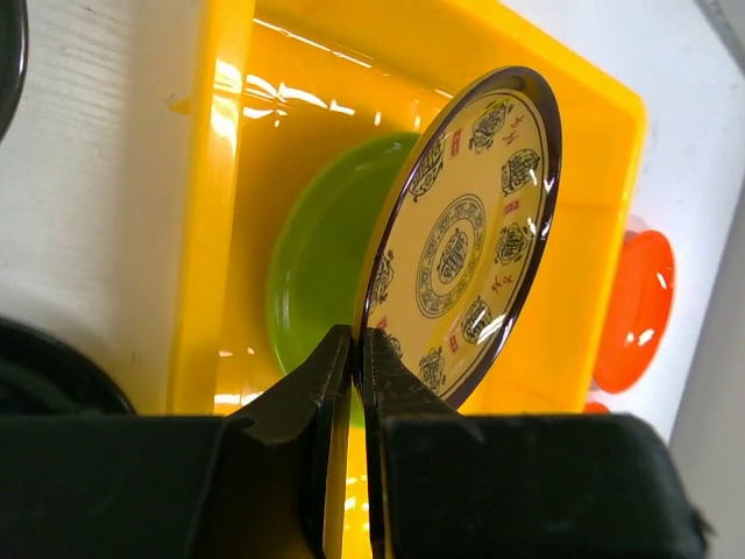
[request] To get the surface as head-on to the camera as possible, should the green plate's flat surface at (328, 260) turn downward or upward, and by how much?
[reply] turn it 6 degrees upward
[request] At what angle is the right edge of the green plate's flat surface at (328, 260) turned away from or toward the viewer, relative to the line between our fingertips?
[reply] 26 degrees away from the viewer
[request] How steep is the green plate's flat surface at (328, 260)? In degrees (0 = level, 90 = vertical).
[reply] 11 degrees
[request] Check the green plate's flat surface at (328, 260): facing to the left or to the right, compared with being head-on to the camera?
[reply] to the right
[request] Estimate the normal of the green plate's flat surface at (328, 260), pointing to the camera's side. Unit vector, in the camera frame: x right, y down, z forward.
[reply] (0.43, 0.13, -0.89)
